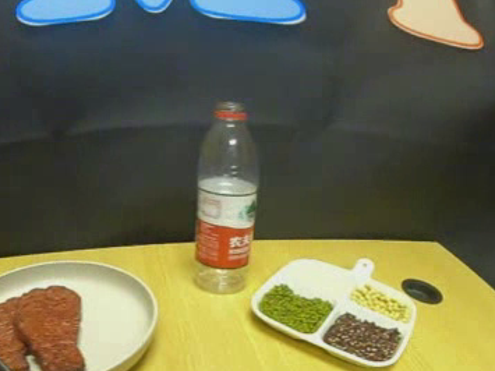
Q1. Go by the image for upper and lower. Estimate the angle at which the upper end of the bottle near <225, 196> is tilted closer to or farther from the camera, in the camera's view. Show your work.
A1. Ends: upper <228, 102>; lower <217, 291>
Axis, lower to upper (right, down, forward): [0.09, -0.99, -0.11]
Result: 9° closer to the camera.

